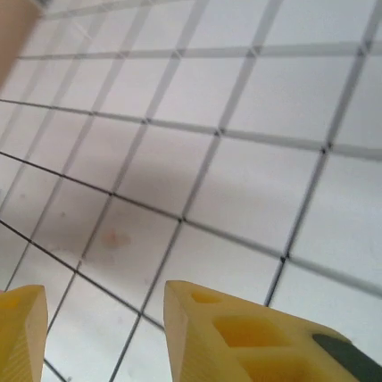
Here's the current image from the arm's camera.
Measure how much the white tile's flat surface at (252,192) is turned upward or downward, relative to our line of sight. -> 21 deg upward
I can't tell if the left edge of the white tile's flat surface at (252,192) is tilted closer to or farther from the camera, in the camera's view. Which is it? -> Farther from the camera
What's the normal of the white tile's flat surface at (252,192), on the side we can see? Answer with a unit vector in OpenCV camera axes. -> x=-0.41, y=-0.36, z=-0.84
